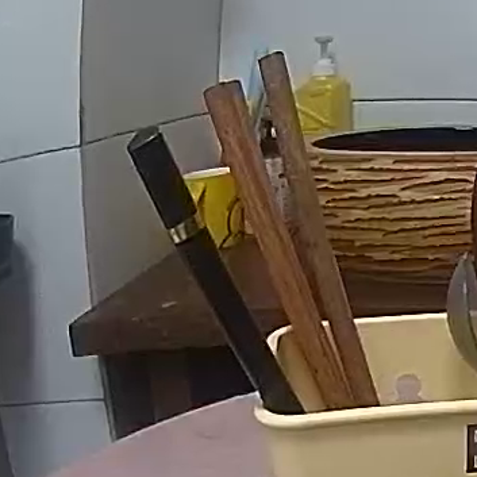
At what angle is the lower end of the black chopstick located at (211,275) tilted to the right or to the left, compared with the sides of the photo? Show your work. Ends: lower (289,420); upper (140,130)
Result: 27 degrees to the right
